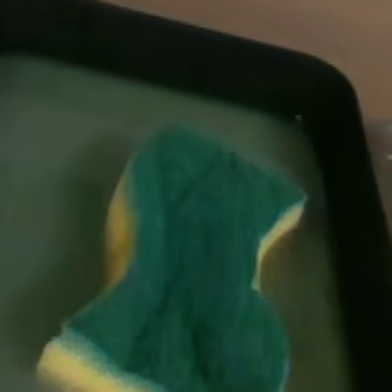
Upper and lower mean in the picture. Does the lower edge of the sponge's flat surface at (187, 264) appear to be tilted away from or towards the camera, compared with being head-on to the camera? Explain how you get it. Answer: Normal (right, down, forward): (0.26, -0.68, -0.69)
Result: towards
